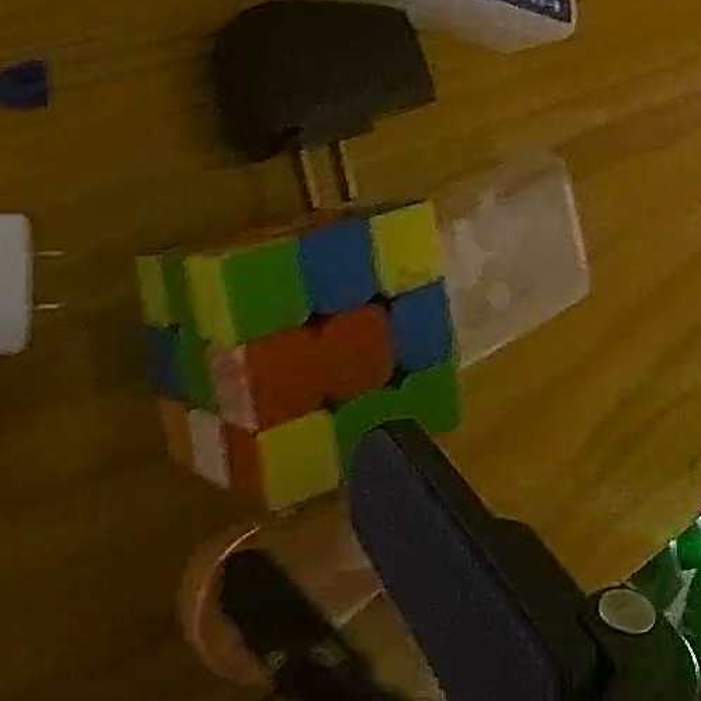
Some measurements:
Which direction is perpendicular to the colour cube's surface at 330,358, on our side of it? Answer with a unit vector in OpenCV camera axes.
(0.55, 0.09, -0.83)

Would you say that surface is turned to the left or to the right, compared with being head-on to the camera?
right

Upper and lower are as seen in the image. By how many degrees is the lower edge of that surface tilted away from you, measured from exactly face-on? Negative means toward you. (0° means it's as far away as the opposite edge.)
7

